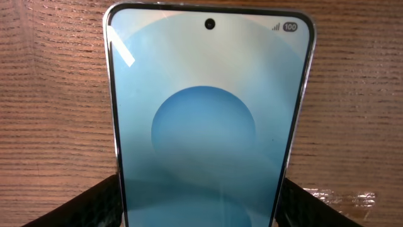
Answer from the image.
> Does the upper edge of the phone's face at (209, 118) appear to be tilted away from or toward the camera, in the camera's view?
toward
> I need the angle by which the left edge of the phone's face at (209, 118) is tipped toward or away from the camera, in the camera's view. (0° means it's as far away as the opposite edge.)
toward by 2 deg
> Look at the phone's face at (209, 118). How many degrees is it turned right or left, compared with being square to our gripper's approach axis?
0 deg
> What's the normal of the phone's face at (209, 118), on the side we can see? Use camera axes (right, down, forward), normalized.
[0.00, 0.33, -0.94]
